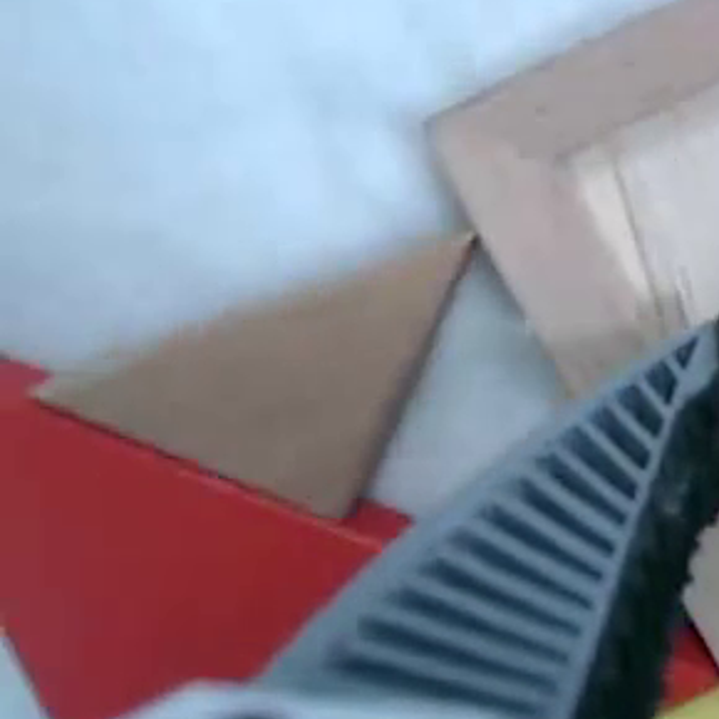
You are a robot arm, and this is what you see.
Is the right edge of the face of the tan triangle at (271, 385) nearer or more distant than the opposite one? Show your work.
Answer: Normal (right, down, forward): x=-0.29, y=0.32, z=-0.90
Result: nearer
